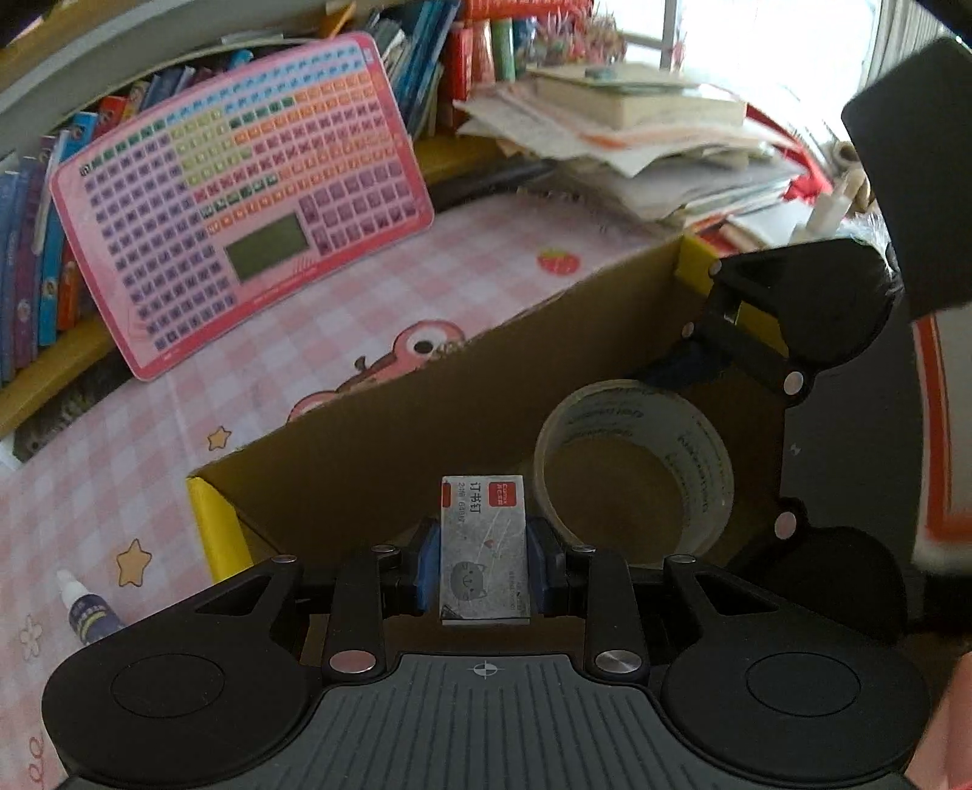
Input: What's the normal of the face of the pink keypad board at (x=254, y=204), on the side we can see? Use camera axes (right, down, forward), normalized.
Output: (0.54, 0.30, -0.79)
